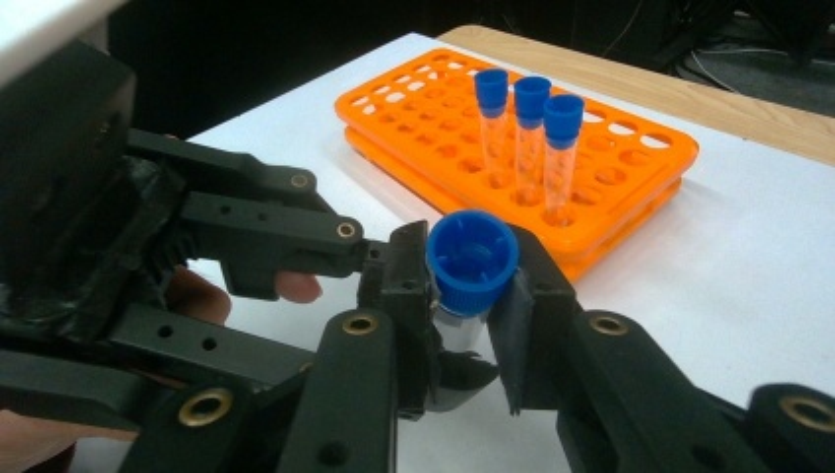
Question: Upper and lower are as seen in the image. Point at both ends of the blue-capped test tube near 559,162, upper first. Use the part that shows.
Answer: 564,95 and 555,225

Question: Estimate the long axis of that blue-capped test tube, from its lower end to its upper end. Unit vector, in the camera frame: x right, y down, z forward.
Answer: x=-0.20, y=-0.62, z=-0.76

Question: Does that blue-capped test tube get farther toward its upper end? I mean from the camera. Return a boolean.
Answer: false

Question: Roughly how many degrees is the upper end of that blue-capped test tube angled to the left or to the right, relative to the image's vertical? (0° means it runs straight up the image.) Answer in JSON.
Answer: {"direction": "right", "degrees": 4}

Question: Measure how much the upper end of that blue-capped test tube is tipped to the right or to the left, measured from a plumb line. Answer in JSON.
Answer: {"direction": "left", "degrees": 1}

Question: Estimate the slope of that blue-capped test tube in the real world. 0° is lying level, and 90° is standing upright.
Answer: 85 degrees

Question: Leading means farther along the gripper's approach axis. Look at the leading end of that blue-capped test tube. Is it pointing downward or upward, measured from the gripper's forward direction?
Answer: down

